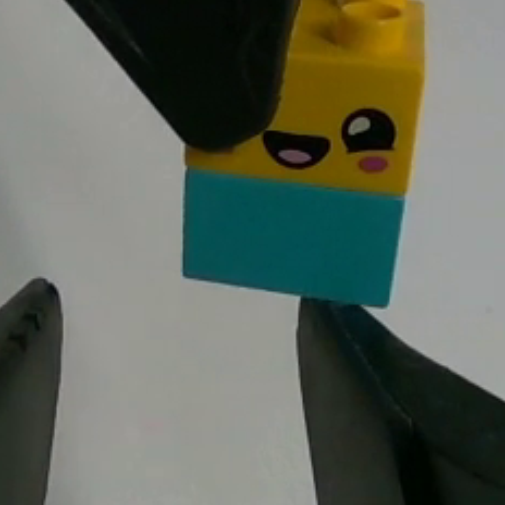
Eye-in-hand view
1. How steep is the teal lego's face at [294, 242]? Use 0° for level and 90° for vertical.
60°
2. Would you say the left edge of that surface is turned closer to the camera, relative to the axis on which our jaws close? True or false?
false
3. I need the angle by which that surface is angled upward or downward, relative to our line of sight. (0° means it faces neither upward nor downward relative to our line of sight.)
downward by 30°
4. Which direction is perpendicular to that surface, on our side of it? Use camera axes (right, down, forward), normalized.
[-0.14, 0.51, -0.85]
